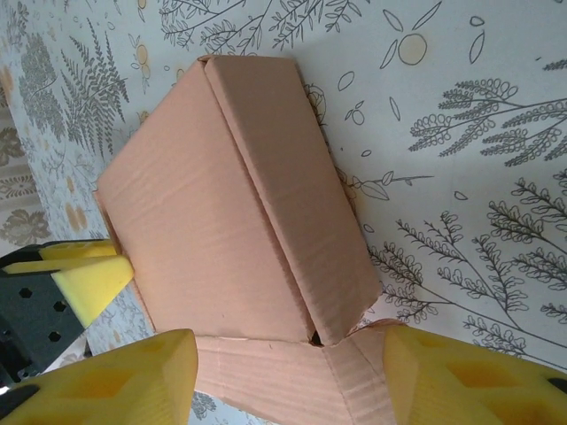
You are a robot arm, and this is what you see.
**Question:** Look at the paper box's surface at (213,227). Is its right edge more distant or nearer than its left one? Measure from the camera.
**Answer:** Nearer.

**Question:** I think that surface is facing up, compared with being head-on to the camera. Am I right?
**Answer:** No.

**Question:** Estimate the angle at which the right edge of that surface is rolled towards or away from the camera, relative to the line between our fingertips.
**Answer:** Towards the camera by 42°.

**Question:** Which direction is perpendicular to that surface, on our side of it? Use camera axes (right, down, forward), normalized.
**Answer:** [-0.67, 0.29, -0.68]

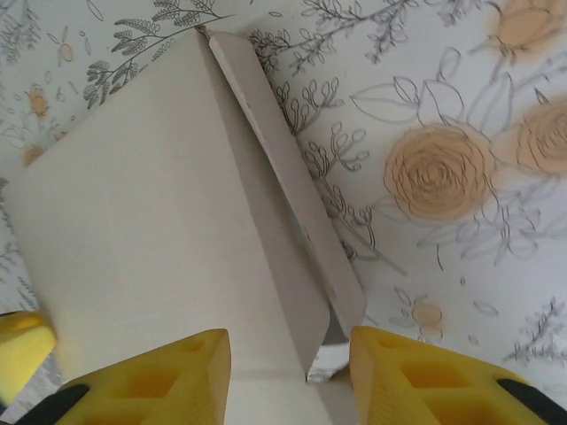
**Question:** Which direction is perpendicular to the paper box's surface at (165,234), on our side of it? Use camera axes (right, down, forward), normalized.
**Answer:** [-0.51, 0.17, -0.84]

